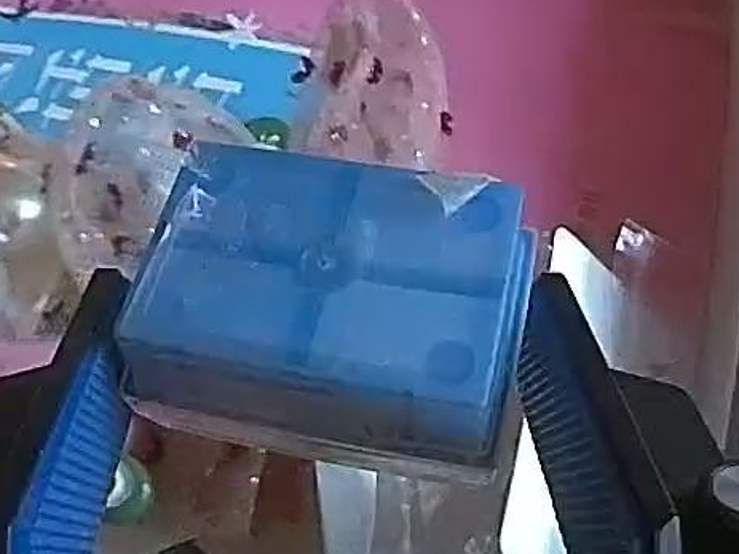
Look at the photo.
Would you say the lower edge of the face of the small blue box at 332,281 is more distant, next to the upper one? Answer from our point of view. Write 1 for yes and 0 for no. 0
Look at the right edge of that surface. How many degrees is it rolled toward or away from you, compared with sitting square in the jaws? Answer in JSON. {"direction": "toward", "degrees": 7}
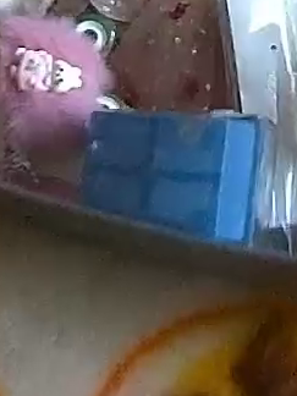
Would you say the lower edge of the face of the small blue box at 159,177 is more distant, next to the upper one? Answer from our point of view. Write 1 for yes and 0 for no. 0
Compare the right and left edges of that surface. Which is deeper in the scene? Left
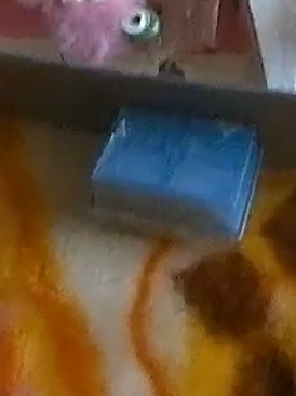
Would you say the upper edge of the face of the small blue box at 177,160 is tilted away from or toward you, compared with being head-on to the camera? Away
